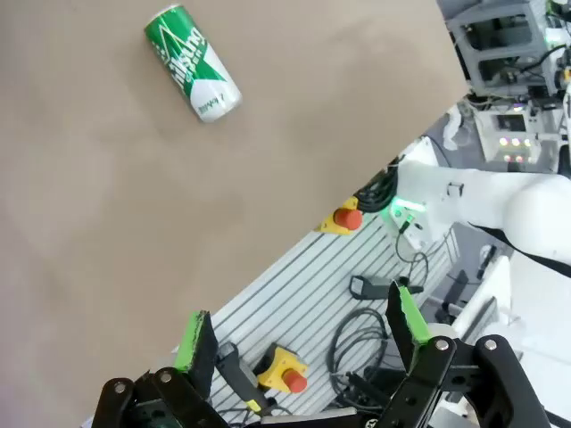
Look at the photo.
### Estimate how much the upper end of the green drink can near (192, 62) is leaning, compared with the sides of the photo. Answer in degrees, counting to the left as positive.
33

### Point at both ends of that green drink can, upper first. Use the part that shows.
(159, 12) and (225, 113)

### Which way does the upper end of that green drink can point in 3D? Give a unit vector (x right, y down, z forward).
[-0.49, -0.77, -0.41]

